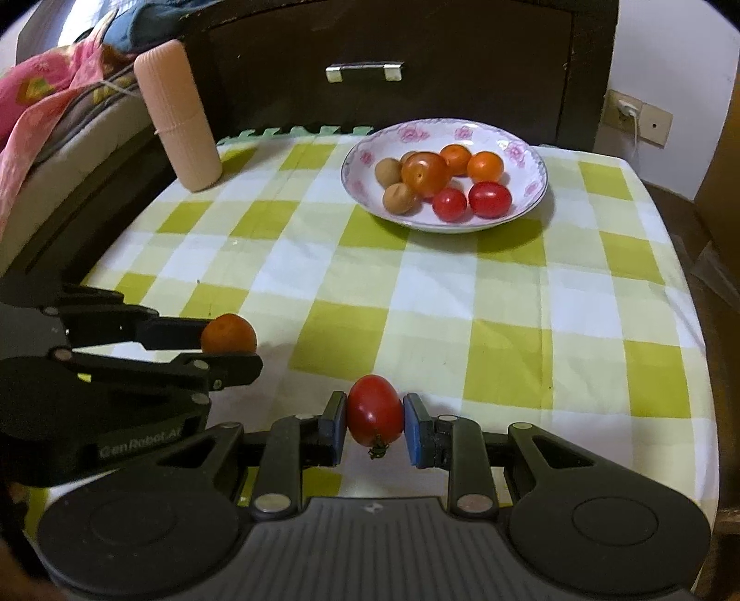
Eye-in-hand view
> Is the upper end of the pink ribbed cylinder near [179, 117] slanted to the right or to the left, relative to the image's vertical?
left
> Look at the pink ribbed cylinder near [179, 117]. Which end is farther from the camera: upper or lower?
lower
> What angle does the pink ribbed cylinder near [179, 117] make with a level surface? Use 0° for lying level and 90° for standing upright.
86 degrees
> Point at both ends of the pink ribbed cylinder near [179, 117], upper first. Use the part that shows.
[155, 47] and [207, 187]
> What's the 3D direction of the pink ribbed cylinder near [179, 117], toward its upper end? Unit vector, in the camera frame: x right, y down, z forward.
x=-0.09, y=-0.62, z=-0.78
